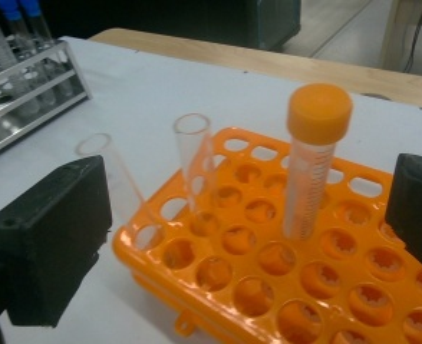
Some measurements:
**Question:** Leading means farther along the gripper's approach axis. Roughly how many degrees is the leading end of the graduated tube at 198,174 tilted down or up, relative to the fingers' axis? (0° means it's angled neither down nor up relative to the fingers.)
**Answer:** Down by 60°.

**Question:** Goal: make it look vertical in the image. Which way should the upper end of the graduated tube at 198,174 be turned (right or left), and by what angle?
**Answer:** Turn it right by 6°.

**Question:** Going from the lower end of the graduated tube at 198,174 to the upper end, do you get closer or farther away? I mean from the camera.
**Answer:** Closer.

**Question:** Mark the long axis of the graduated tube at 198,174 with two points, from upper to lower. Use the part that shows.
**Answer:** 192,113 and 205,235

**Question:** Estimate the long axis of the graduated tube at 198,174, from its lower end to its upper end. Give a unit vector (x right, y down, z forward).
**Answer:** x=-0.04, y=-0.67, z=-0.74

